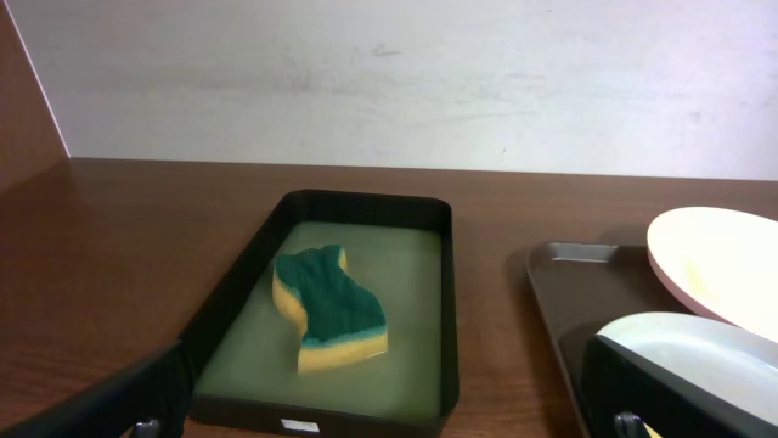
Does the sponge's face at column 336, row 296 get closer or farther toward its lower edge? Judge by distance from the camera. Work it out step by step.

Normal (right, down, forward): (0.02, -0.85, -0.53)
Result: Closer.

